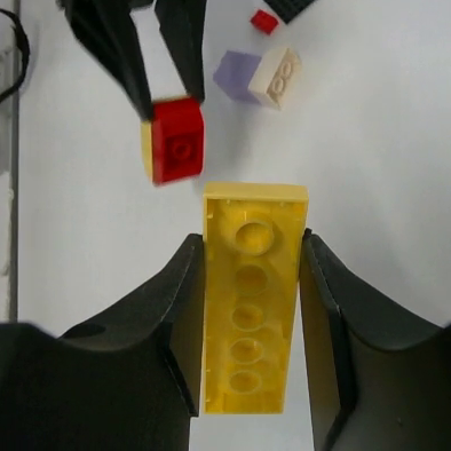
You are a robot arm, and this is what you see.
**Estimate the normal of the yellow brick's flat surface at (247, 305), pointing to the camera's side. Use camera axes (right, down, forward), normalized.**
(-0.02, 0.49, -0.87)

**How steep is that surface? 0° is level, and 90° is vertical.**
52°

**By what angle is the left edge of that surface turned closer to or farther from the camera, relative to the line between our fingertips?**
Closer to the camera by 2°

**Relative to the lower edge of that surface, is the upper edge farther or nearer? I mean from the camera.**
Nearer

